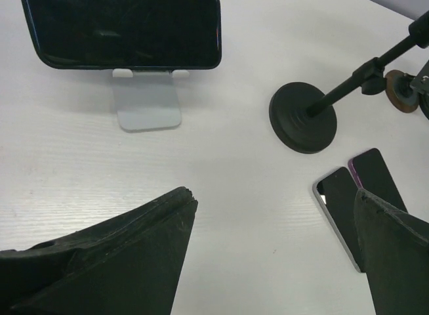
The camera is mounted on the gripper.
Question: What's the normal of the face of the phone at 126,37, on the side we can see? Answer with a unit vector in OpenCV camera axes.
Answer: [0.35, 0.38, -0.86]

